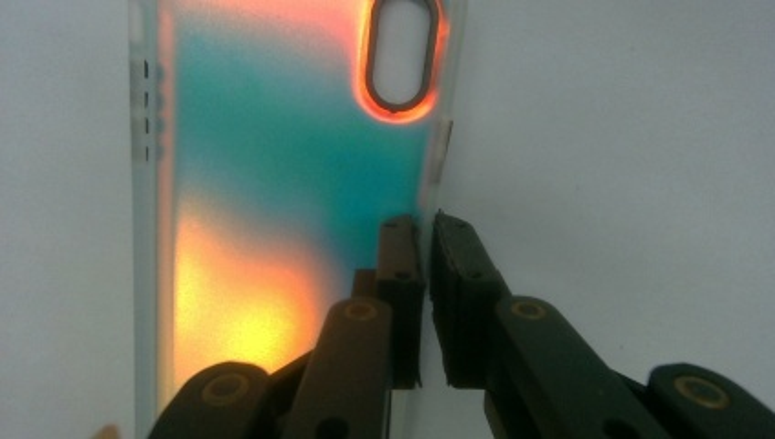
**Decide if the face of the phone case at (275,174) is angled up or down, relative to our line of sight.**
Down.

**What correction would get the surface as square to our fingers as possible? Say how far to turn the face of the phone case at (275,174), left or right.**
Turn it 3 degrees left.

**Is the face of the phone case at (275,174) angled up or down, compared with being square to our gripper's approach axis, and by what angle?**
3 degrees up.

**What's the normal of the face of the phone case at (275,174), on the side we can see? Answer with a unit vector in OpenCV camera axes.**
x=0.05, y=0.25, z=-0.97

